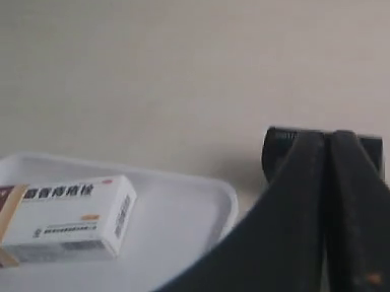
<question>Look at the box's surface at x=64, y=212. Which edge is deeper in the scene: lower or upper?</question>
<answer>upper</answer>
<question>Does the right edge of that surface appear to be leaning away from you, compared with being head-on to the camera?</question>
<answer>no</answer>
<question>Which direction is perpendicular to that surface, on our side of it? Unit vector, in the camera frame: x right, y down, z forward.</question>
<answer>(-0.27, -0.64, -0.72)</answer>
